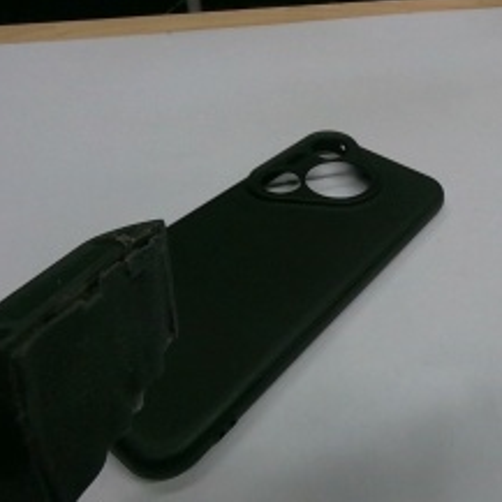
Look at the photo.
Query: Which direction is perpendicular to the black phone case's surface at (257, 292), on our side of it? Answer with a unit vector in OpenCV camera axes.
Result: (-0.08, -0.71, -0.70)
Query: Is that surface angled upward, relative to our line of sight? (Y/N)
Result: Y
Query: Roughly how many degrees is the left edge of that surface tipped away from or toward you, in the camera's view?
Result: 5 degrees away from me
